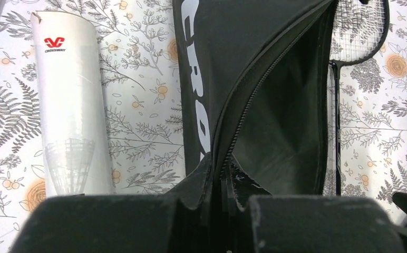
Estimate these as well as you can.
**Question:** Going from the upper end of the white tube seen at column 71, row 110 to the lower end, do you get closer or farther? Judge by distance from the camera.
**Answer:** Closer

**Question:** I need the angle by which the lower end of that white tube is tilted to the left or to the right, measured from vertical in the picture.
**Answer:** 5 deg to the right

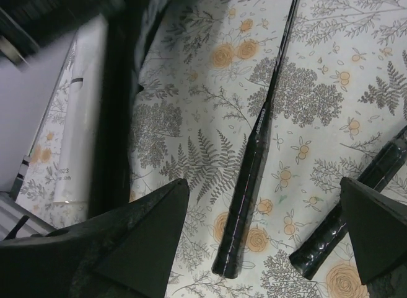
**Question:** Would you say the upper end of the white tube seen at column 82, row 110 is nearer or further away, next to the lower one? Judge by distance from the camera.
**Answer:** Further away

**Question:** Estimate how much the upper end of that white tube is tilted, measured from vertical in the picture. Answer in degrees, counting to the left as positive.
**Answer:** -7

